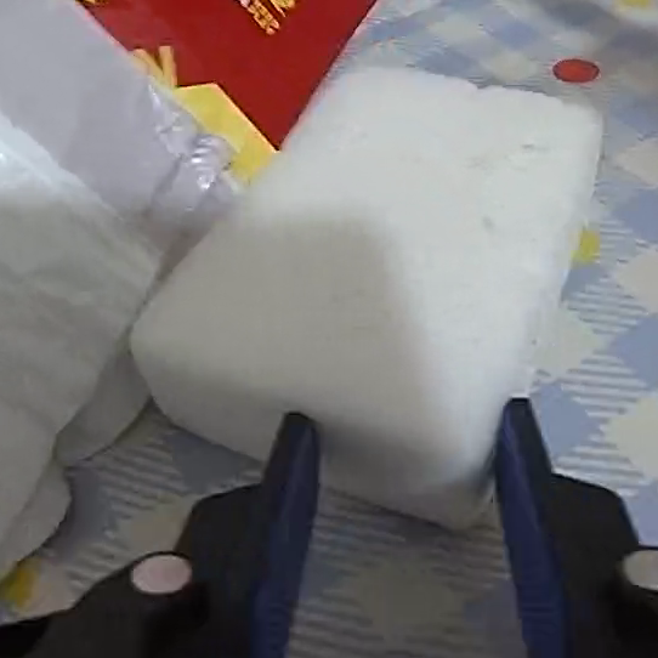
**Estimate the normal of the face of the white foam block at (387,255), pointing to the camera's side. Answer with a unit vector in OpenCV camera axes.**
x=-0.10, y=-0.59, z=-0.80

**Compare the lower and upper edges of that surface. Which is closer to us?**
The lower edge

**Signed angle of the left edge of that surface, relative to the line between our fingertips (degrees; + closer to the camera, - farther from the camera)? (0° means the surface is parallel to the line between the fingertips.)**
-2

